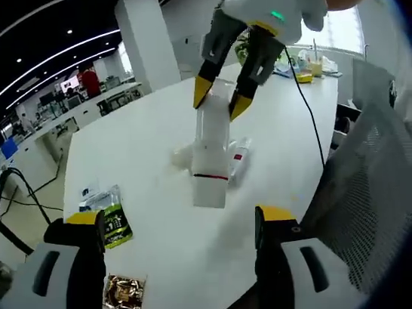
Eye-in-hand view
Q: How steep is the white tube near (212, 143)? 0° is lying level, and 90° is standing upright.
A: 32°.
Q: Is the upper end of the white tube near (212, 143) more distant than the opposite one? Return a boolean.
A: True
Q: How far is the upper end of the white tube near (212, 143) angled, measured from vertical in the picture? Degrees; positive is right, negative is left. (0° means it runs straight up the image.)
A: 4
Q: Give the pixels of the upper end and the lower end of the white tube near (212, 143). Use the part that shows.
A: (215, 78) and (205, 206)
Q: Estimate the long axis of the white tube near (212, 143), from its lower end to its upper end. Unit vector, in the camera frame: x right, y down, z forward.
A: x=0.09, y=-0.95, z=0.31
